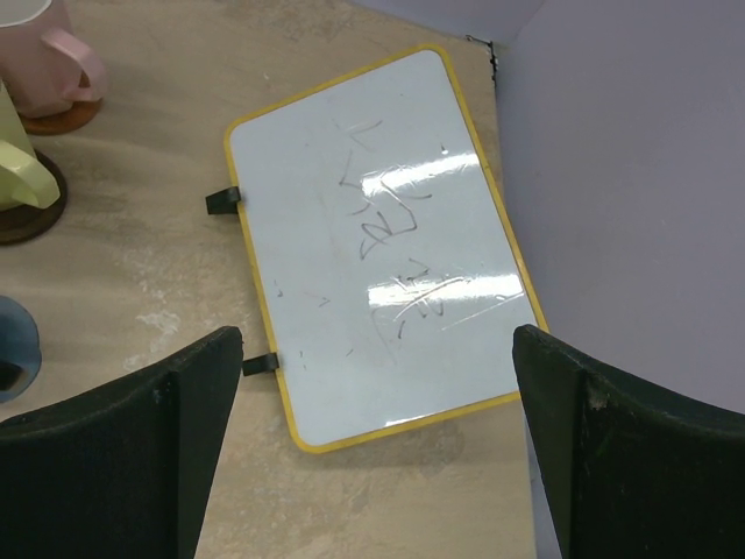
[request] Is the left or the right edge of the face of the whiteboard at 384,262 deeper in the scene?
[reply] left
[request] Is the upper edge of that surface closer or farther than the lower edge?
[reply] farther
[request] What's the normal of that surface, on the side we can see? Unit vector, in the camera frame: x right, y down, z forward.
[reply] [-0.23, -0.16, -0.96]
